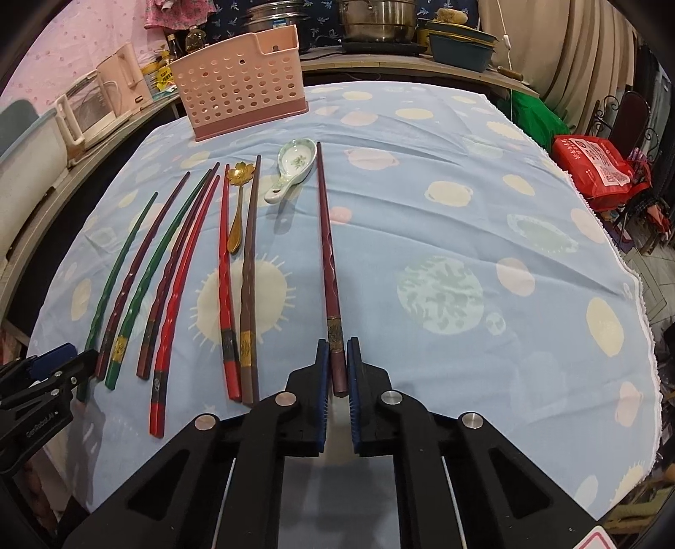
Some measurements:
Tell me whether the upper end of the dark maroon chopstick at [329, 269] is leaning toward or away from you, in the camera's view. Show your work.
Ends: upper [318, 142]; lower [341, 397]
Axis, lower to upper (right, down, forward): x=-0.09, y=-0.80, z=0.59
Result: Away from me

